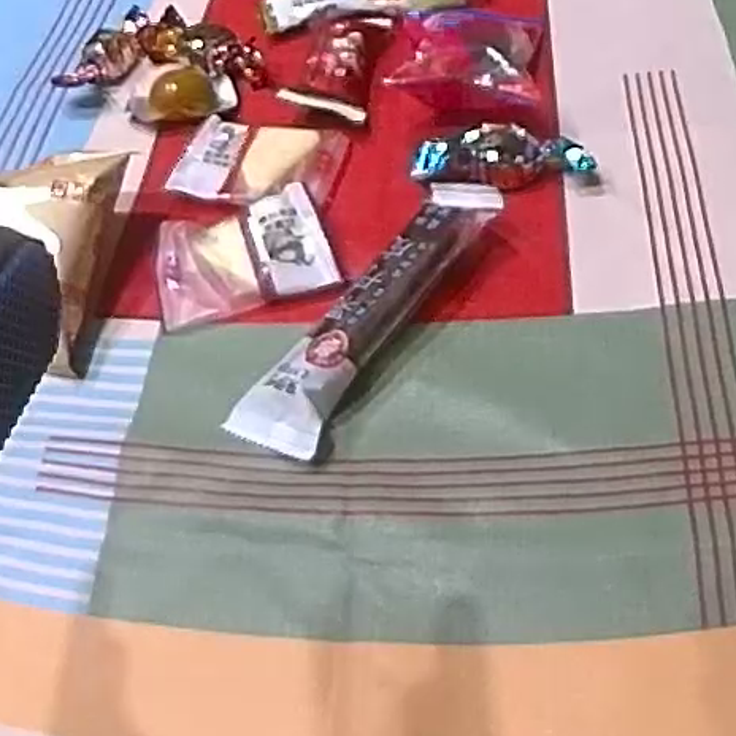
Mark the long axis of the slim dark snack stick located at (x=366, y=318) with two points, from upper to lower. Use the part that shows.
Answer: (x=479, y=181) and (x=250, y=450)
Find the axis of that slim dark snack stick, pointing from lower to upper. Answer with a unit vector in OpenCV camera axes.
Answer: [0.61, -0.75, 0.24]
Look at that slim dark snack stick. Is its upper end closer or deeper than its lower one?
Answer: deeper
